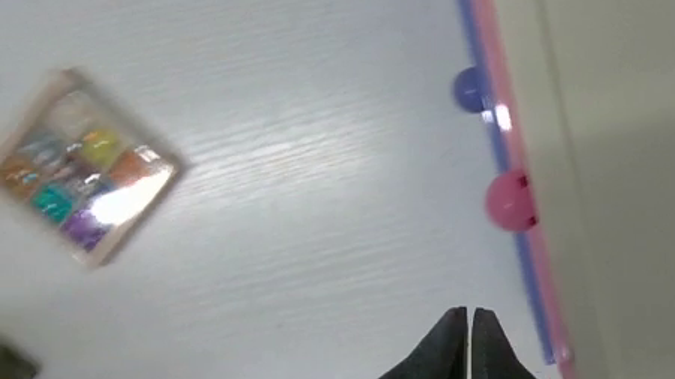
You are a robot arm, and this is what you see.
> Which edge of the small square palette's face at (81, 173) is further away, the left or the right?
Left.
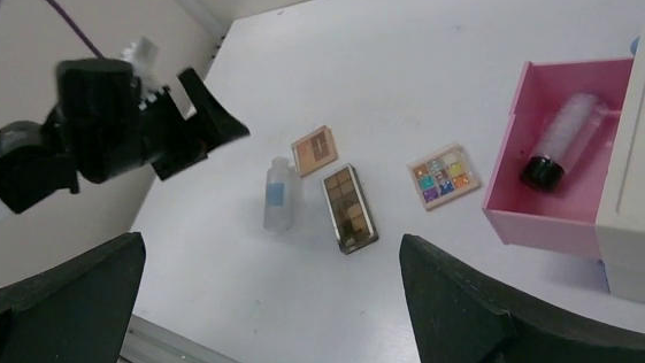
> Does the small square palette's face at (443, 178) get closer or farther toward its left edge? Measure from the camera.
Farther.
